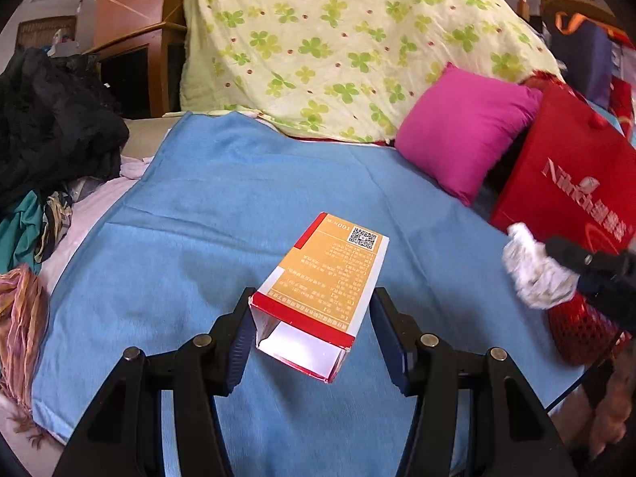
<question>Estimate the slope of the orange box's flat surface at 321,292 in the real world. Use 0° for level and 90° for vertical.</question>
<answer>3 degrees</answer>
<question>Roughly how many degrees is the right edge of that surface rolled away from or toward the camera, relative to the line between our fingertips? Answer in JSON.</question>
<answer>{"direction": "away", "degrees": 6}</answer>
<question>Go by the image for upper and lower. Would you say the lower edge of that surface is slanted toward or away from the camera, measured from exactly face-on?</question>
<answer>toward</answer>
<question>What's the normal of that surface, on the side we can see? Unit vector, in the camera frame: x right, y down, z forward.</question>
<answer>x=0.12, y=-0.79, z=-0.60</answer>
